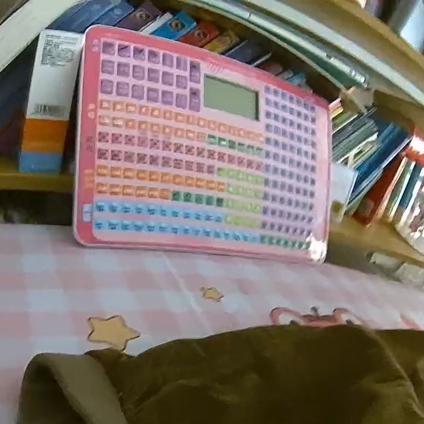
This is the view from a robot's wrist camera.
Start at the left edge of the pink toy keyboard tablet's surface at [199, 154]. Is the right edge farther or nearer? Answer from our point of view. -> farther
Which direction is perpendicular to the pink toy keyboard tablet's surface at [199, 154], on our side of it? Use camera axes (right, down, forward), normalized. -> [0.56, -0.01, -0.83]
